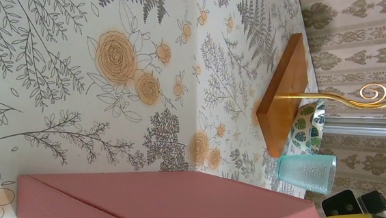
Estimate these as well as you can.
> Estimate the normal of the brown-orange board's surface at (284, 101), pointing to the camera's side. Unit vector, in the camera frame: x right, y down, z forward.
(0.81, 0.02, -0.58)
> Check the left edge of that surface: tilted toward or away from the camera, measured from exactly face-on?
toward
